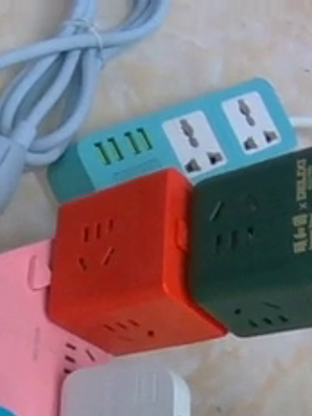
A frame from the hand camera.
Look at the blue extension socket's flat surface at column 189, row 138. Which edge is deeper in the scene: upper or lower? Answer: Upper.
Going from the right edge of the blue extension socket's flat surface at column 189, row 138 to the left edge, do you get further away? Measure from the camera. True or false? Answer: False.
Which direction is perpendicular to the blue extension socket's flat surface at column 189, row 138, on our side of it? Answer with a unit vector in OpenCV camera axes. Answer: x=0.58, y=-0.42, z=-0.70
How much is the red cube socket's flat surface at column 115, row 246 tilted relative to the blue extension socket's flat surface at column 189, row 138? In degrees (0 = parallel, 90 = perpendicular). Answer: 64 degrees.
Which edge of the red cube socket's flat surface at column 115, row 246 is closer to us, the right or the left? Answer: Right.
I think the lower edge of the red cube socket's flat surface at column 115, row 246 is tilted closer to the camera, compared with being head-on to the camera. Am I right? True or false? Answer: True.
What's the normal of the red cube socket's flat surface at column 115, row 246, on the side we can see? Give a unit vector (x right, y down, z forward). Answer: x=-0.48, y=-0.43, z=-0.76
